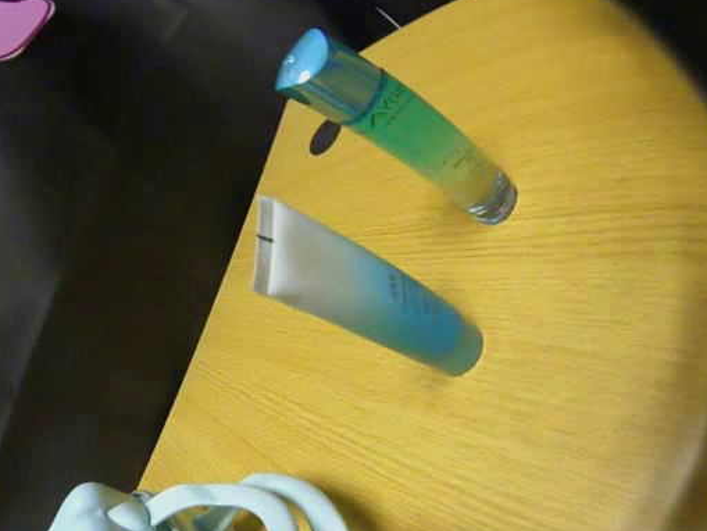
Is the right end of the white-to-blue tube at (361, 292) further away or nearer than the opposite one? further away
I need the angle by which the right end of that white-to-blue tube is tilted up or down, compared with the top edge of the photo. down by 28 degrees
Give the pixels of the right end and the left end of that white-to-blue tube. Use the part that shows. (476, 361) and (238, 232)
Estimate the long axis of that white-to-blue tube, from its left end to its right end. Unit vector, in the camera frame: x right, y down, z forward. [0.69, 0.41, 0.60]
